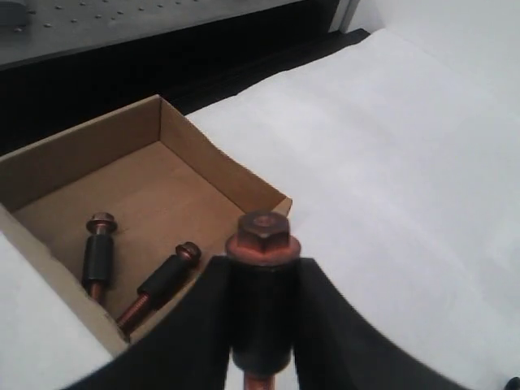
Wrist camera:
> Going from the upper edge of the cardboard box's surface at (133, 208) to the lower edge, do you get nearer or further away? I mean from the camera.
Nearer
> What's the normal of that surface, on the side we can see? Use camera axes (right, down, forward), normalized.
(0.27, -0.62, -0.74)
